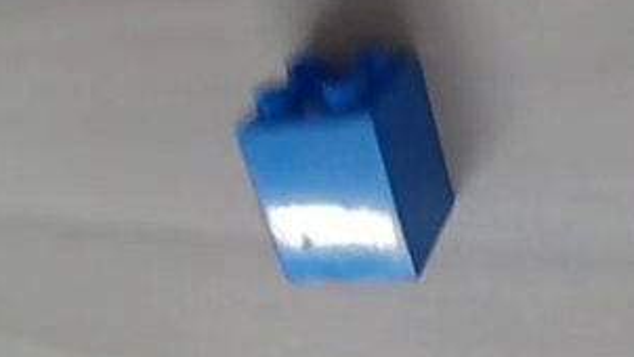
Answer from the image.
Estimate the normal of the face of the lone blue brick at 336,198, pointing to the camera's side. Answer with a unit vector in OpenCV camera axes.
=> [-0.36, 0.47, -0.81]
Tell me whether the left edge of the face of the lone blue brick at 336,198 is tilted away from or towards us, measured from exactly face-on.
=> Away from us.
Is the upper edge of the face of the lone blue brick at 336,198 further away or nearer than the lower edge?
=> Nearer.
